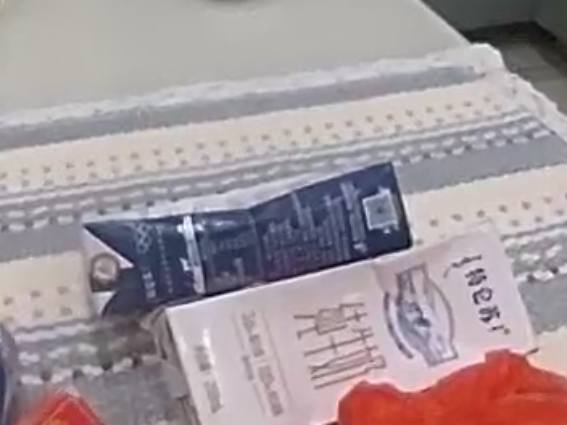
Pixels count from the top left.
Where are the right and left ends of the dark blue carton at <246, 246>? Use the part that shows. <405, 207> and <87, 282>
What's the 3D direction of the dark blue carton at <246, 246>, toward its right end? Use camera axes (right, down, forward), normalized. [0.95, -0.23, 0.19]
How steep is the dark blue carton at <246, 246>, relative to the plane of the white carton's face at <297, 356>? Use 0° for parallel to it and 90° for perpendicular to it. 14°
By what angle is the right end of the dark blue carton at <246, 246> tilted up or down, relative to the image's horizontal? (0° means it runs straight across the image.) 13° up
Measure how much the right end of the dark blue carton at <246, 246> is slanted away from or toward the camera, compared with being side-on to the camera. 9° away from the camera
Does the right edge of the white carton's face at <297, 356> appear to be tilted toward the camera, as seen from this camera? no
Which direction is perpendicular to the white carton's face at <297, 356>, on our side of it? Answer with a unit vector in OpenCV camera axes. [0.37, -0.25, -0.89]
